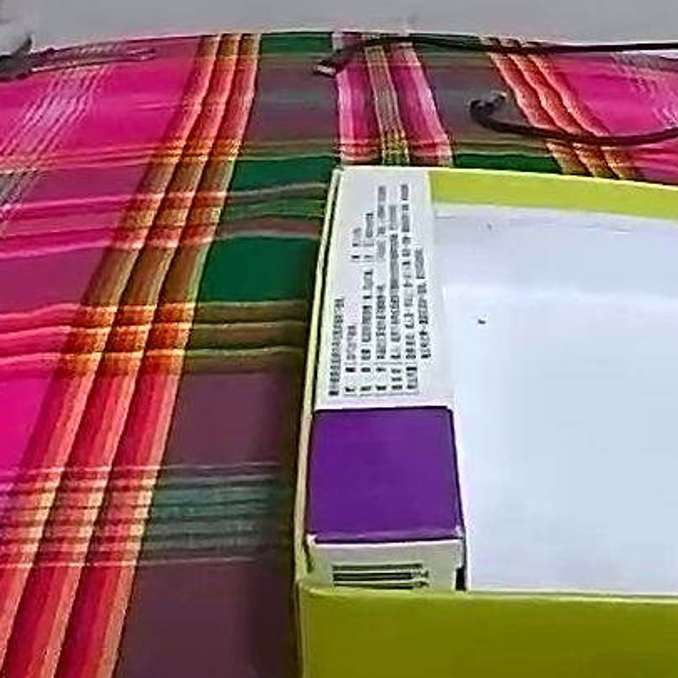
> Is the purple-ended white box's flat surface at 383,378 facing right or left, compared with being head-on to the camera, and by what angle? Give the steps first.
Normal (right, down, forward): [0.00, -0.86, -0.50]
Result: Right by 2°.
